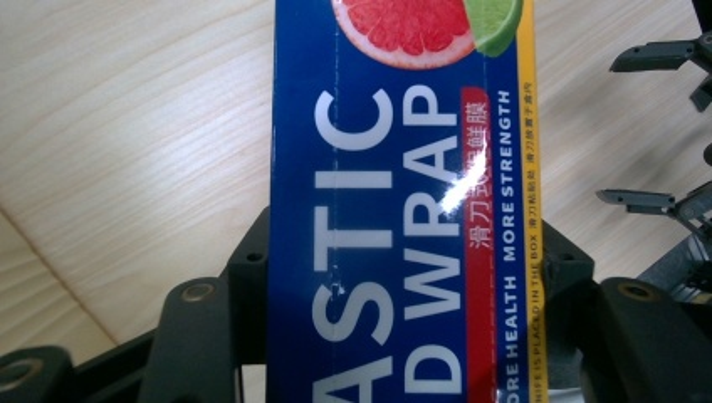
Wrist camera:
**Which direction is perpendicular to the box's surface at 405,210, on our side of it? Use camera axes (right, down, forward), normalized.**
[0.05, -0.06, -1.00]

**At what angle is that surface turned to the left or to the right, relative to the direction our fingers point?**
right by 3 deg

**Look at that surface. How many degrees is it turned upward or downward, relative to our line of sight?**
up by 2 deg

